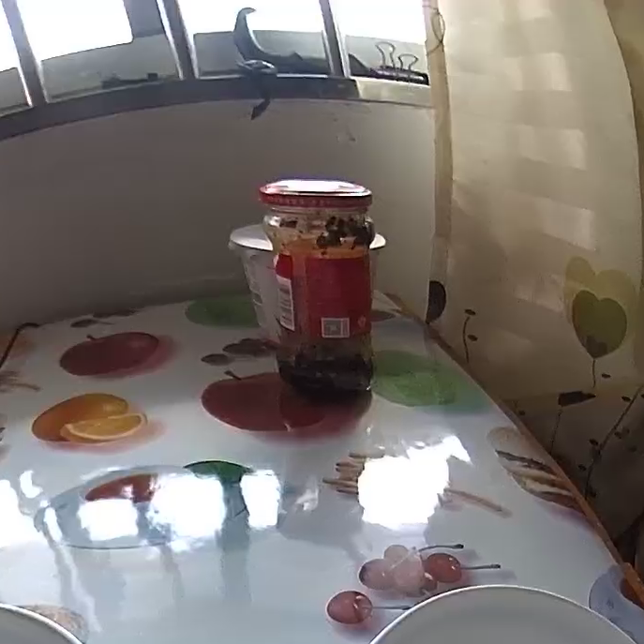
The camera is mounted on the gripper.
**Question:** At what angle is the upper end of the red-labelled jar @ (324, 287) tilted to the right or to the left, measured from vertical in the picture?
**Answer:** Left by 5°

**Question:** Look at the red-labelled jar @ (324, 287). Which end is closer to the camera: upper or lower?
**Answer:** Upper

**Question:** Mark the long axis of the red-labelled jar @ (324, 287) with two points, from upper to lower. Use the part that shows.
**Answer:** (312, 179) and (329, 396)

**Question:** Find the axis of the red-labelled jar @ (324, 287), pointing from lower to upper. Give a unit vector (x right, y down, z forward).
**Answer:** x=-0.02, y=-0.95, z=-0.32

